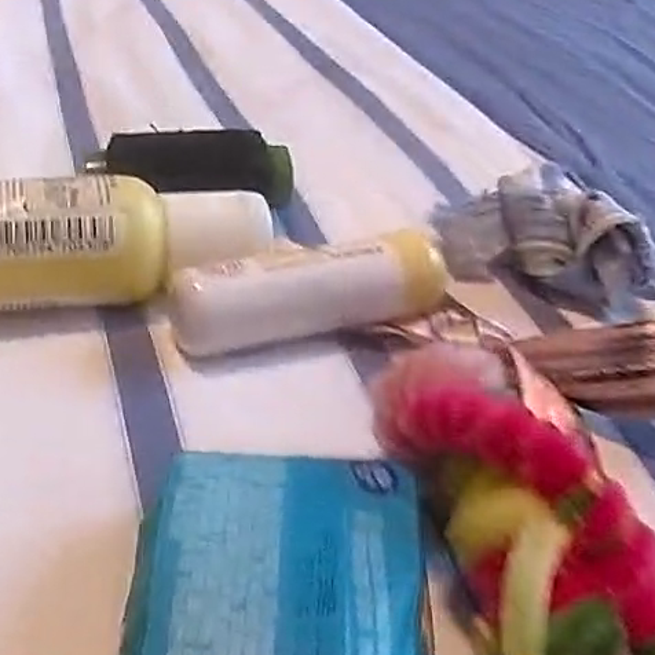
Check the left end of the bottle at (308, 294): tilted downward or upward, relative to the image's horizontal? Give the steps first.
Ends: left (171, 325); right (446, 268)
Result: Down.

